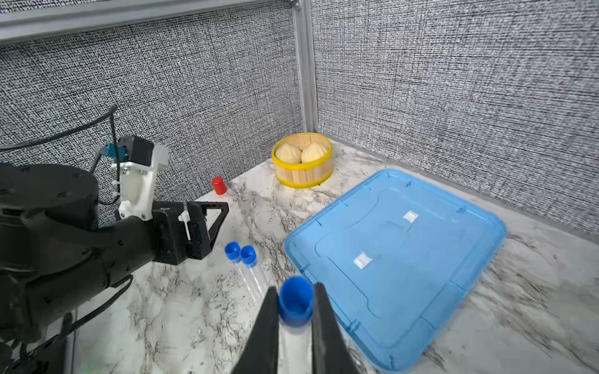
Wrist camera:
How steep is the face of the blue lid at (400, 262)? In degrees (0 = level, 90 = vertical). 1°
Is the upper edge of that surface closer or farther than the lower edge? farther
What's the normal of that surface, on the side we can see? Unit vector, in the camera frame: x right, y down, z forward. (-0.13, -0.77, -0.63)
